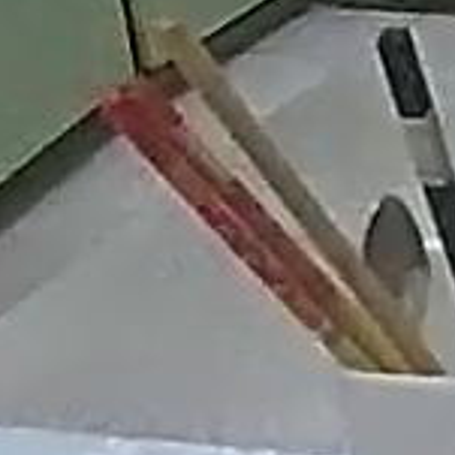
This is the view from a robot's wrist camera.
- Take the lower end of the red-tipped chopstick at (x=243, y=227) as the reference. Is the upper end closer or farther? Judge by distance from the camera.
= Closer
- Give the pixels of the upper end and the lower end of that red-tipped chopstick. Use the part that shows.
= (x=113, y=85) and (x=375, y=368)
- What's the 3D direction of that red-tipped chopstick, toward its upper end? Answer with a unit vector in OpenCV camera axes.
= [-0.59, -0.63, -0.51]
